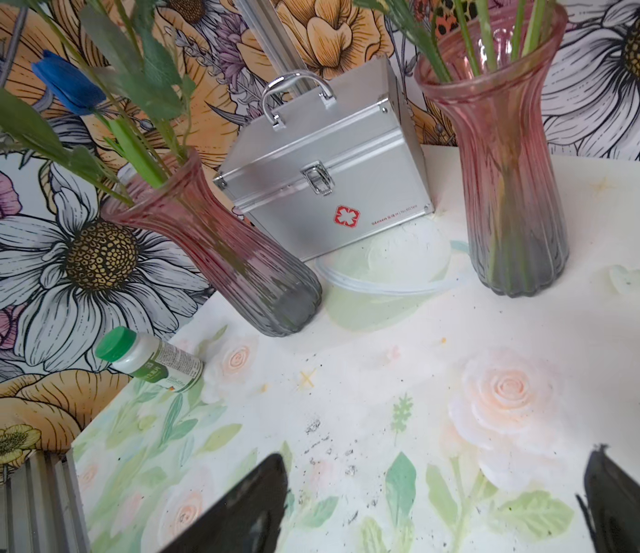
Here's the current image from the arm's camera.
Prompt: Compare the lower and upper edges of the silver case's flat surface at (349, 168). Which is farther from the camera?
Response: lower

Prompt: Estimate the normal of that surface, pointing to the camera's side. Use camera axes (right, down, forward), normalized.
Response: [-0.10, 0.74, -0.66]

